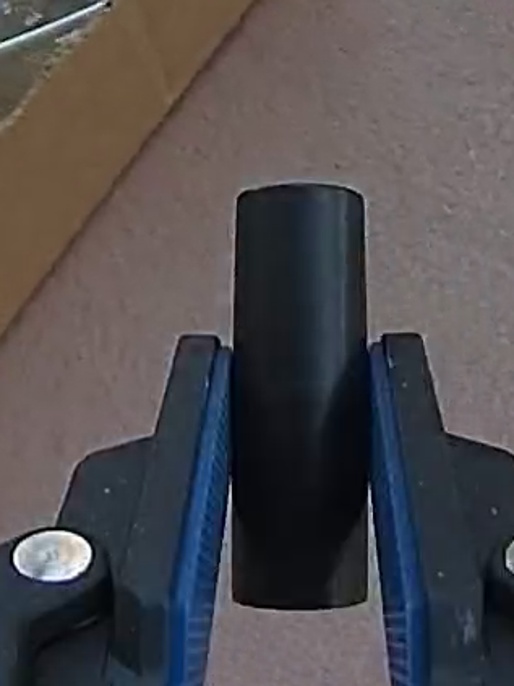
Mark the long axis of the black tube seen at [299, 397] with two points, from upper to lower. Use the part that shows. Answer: [292, 183] and [306, 609]
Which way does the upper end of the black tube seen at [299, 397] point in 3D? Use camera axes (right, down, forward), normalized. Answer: [-0.03, -1.00, 0.02]
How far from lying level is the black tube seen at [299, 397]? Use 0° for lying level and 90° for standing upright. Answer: 20 deg
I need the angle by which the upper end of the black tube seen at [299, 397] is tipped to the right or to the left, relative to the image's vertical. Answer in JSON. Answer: {"direction": "left", "degrees": 2}
